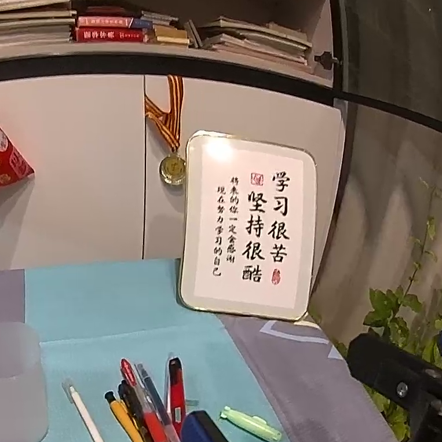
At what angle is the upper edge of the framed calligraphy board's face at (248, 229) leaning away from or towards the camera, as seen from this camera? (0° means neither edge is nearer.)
away by 3 degrees
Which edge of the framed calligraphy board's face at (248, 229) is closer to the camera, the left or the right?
left
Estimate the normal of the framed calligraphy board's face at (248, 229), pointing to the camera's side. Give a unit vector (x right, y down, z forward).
(0.18, -0.08, -0.98)
